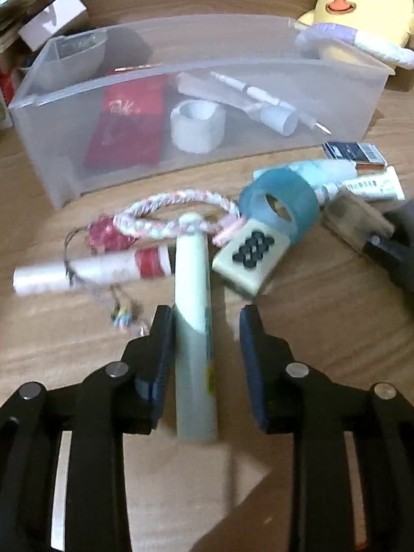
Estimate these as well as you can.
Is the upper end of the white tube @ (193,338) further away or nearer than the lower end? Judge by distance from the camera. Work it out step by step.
Ends: upper (190,233); lower (197,442)
Axis, lower to upper (right, down, forward): x=-0.04, y=-0.91, z=0.42
Result: further away
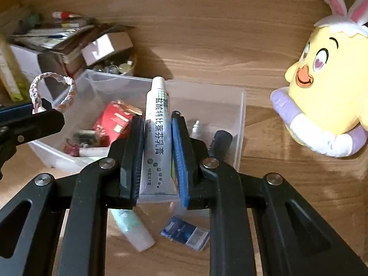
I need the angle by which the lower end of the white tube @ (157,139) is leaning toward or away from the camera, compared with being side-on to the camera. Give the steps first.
Ends: lower (157,201); upper (157,77)
Axis, upper to lower (right, down, forward): x=0.07, y=0.89, z=-0.45
Result: 30° toward the camera
